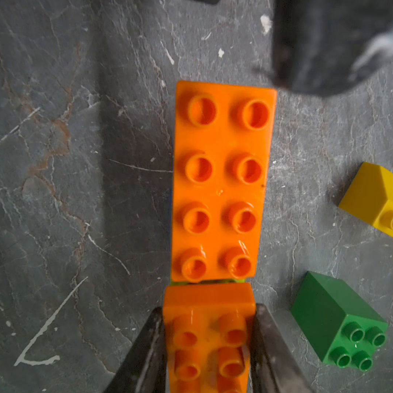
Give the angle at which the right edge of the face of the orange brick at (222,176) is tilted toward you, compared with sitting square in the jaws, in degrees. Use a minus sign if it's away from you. -6
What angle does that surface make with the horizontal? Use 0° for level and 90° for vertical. 5 degrees.
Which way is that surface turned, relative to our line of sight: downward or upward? Downward.
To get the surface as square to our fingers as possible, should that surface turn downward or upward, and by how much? Turn it 13 degrees downward.
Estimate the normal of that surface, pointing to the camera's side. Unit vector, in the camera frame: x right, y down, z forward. [0.05, 0.28, -0.96]
